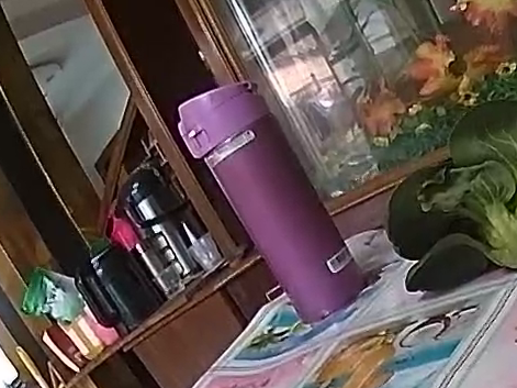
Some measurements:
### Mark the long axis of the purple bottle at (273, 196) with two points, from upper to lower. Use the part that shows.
(211, 84) and (340, 309)

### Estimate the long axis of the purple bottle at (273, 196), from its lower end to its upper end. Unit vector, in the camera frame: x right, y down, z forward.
x=-0.53, y=-0.85, z=-0.02

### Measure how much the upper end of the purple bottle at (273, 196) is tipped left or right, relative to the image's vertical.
30° left

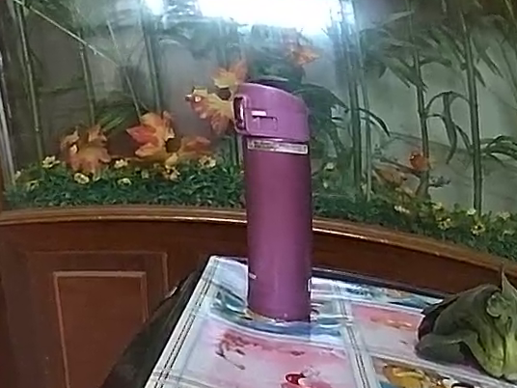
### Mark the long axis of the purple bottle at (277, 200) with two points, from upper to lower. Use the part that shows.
(264, 83) and (281, 319)

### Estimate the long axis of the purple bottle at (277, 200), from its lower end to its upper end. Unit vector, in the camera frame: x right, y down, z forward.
x=-0.01, y=-1.00, z=-0.10

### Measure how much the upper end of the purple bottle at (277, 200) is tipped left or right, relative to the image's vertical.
4° left

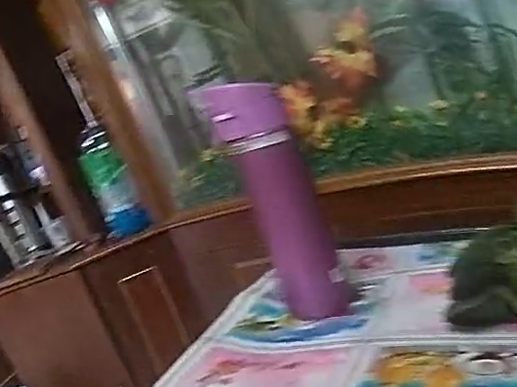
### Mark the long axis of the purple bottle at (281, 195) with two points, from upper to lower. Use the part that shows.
(227, 76) and (328, 318)

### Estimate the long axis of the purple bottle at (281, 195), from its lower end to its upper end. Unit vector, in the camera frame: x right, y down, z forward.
x=-0.36, y=-0.92, z=-0.14

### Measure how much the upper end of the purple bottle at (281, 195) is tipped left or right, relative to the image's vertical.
23° left

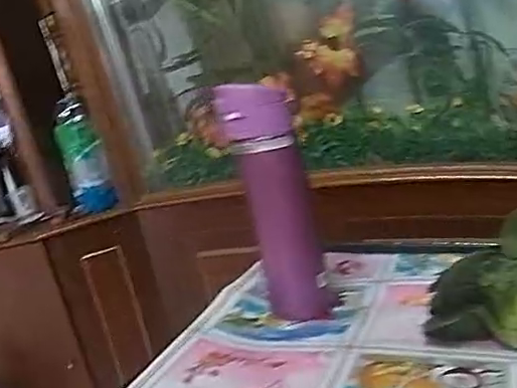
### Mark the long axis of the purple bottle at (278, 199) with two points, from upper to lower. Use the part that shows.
(248, 79) and (301, 321)

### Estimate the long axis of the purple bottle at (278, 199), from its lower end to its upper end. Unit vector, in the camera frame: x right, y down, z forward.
x=-0.19, y=-0.96, z=-0.19

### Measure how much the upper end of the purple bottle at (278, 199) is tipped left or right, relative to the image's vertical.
12° left

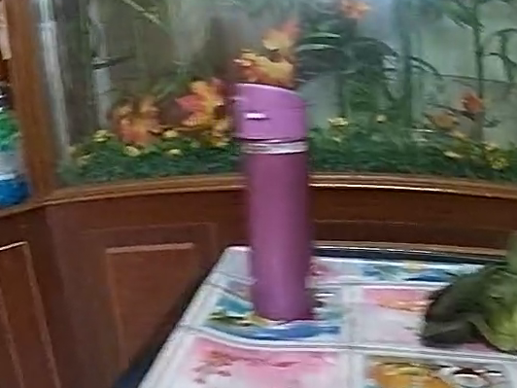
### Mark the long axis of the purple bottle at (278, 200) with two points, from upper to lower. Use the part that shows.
(271, 82) and (284, 321)

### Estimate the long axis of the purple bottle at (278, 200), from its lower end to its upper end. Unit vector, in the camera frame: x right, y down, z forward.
x=-0.06, y=-0.98, z=-0.21

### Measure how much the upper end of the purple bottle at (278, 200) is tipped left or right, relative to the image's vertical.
3° left

